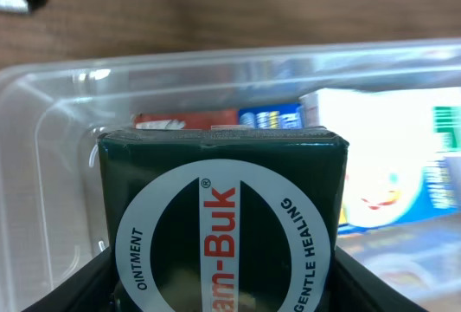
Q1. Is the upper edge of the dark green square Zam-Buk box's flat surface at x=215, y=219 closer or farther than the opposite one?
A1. closer

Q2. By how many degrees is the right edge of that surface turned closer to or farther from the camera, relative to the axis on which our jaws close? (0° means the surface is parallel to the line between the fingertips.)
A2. 3° closer

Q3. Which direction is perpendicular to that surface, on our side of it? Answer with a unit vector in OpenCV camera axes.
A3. x=0.01, y=0.19, z=-0.98

